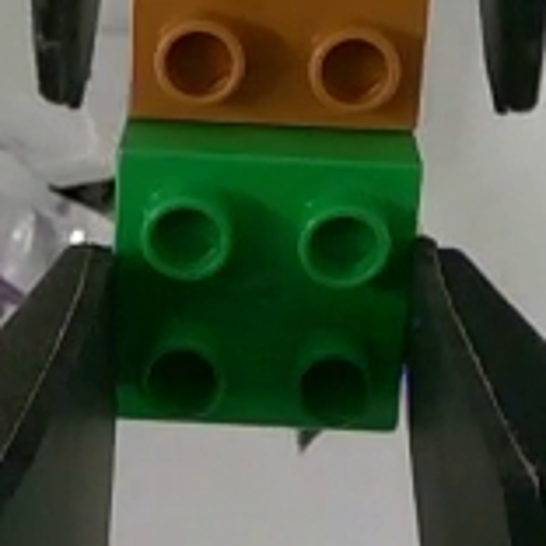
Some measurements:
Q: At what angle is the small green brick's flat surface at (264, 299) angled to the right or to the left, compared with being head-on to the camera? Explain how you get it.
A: Normal (right, down, forward): (0.00, 0.30, -0.95)
Result: 1 degree left
